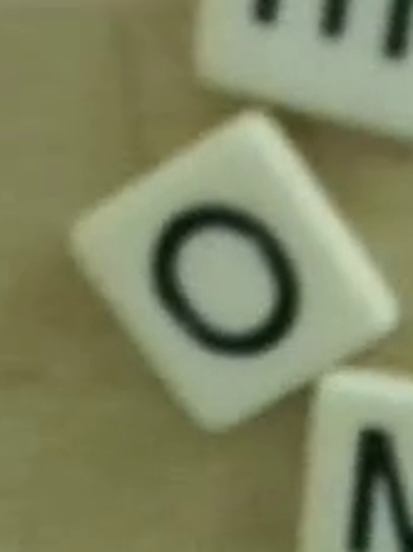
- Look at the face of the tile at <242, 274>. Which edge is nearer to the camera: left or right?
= right
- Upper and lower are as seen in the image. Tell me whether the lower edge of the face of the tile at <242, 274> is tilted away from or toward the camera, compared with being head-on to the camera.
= away
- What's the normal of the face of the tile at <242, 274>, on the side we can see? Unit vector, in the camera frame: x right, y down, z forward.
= [-0.24, 0.23, -0.94]
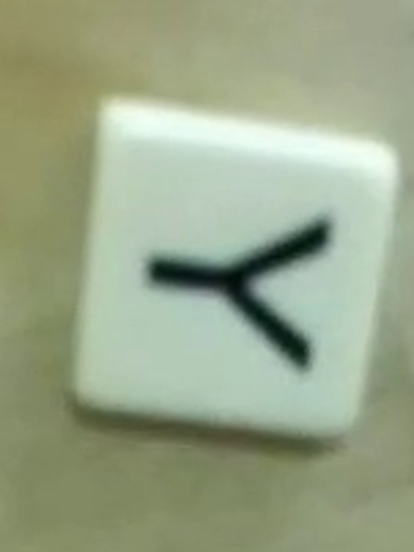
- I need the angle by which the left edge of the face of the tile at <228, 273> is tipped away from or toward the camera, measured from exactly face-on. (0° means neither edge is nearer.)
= 4 degrees toward
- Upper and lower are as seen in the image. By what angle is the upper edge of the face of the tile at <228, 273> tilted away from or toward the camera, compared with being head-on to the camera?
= 16 degrees toward
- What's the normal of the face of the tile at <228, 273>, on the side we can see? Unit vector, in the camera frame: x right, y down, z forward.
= [0.06, 0.28, -0.96]
